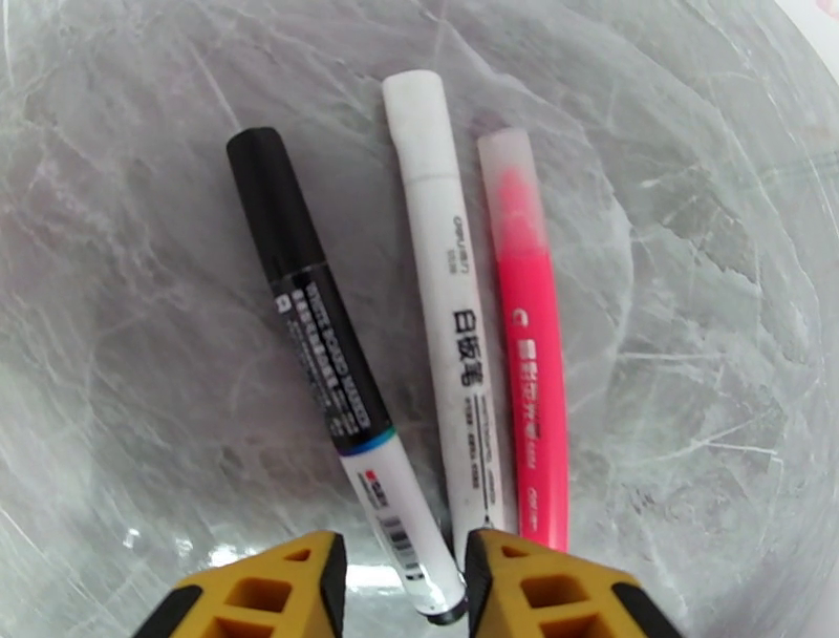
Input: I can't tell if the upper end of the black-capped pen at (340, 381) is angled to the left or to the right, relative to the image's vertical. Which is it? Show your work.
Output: Ends: upper (246, 129); lower (455, 621)
Result: Left.
